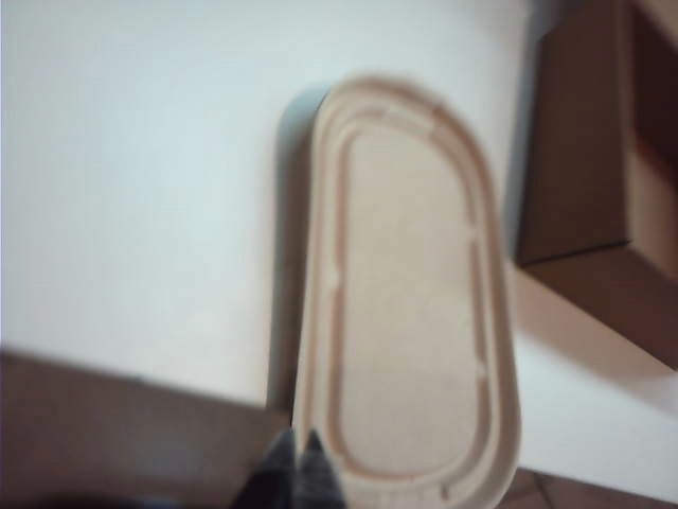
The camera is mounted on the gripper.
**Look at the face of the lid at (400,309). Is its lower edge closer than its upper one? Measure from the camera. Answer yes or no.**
yes

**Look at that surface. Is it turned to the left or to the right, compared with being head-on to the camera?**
right

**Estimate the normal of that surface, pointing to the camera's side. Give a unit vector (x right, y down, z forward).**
(0.55, -0.21, -0.81)

